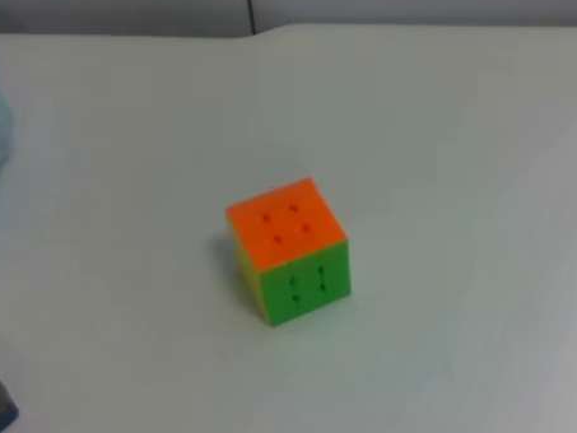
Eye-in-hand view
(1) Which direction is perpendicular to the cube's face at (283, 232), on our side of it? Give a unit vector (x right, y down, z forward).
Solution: (-0.08, -0.69, -0.72)
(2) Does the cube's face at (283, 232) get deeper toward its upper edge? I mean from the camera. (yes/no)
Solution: Yes
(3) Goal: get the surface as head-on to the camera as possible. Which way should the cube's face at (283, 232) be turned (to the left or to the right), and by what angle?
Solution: Turn it to the right by 7°
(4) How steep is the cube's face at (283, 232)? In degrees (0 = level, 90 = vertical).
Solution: 1°
